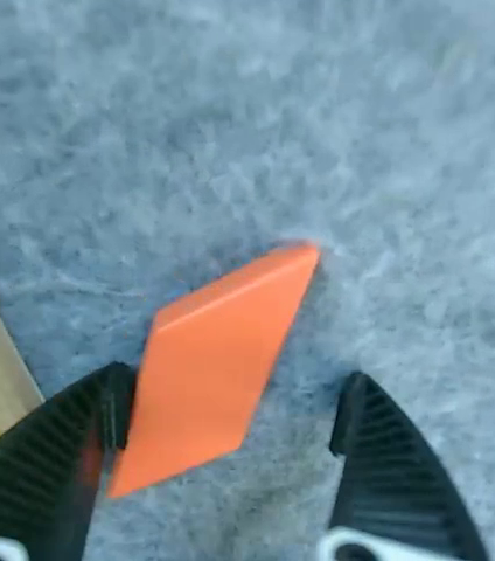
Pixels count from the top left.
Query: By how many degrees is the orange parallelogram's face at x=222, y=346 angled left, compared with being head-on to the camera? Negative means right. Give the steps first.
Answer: Normal (right, down, forward): x=0.12, y=0.42, z=-0.90
Result: -5
